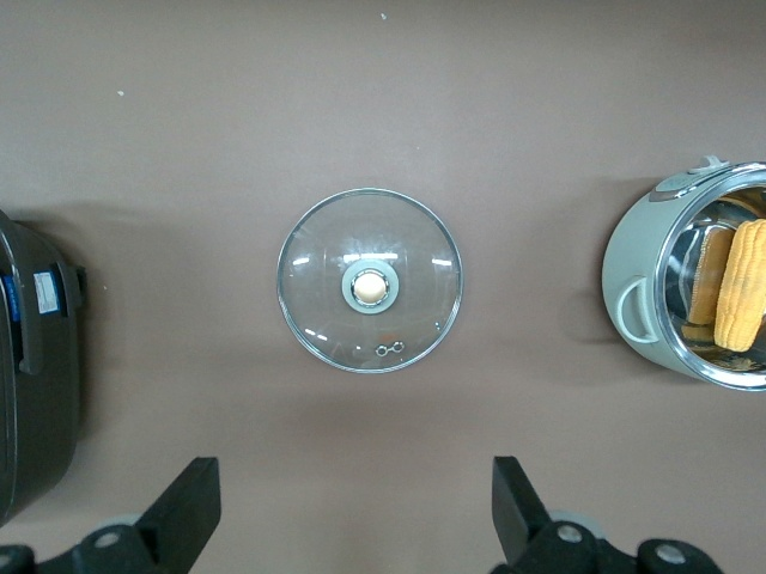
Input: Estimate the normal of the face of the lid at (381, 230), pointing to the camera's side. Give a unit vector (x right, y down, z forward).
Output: (0.01, 0.09, -1.00)
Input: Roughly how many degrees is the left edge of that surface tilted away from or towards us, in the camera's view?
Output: 1° towards
